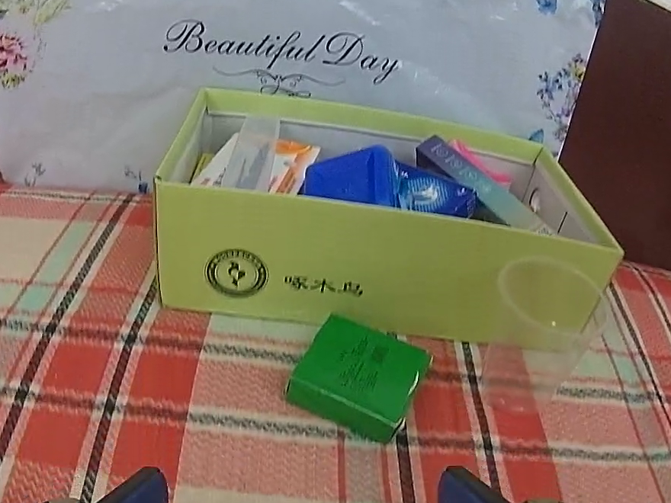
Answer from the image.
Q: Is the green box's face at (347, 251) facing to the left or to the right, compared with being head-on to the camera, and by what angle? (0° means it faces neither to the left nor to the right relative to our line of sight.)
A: to the right by 3°
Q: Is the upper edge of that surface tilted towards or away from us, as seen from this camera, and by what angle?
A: towards us by 36°
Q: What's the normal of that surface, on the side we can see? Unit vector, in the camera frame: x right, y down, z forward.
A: [0.02, 0.58, -0.81]
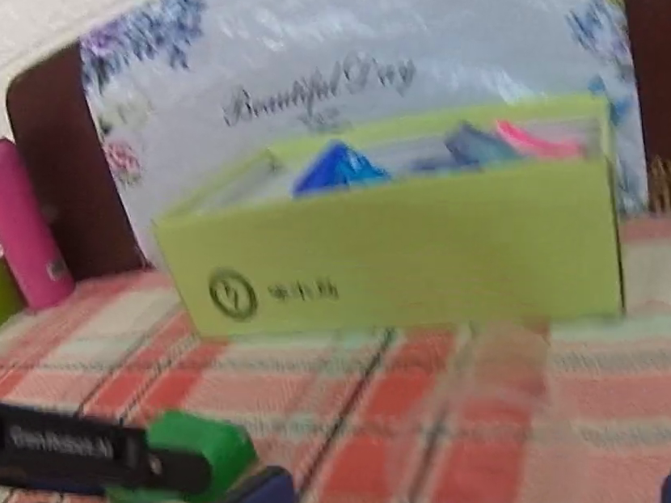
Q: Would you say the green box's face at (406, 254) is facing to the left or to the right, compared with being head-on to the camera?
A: to the left
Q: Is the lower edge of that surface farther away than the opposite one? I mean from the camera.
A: yes
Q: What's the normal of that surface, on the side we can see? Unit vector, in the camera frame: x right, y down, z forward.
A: [-0.37, 0.48, -0.79]
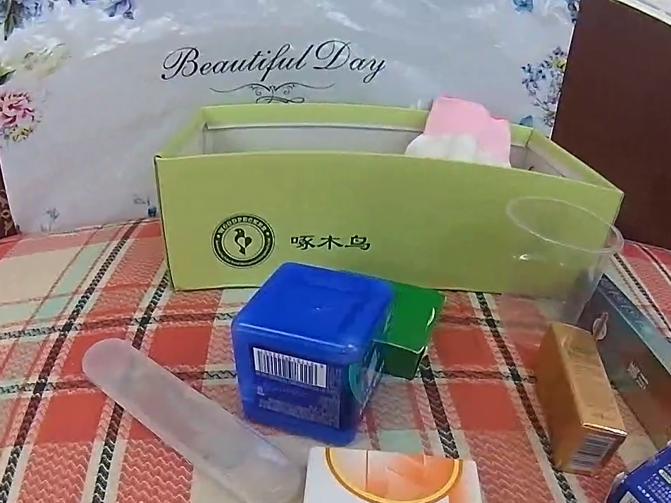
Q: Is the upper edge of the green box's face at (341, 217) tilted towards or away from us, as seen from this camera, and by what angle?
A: towards us by 25°
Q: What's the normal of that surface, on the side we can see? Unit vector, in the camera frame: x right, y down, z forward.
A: [0.06, 0.48, -0.88]
